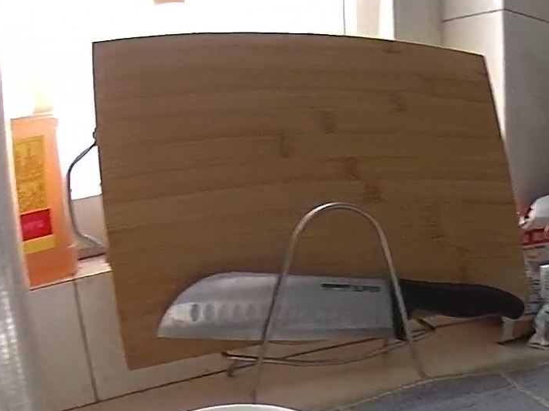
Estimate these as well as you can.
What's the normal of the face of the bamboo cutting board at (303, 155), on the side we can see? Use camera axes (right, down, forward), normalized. [0.31, -0.25, -0.92]
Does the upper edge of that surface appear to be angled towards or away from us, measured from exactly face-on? Away from us
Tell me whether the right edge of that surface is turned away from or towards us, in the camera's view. Away from us
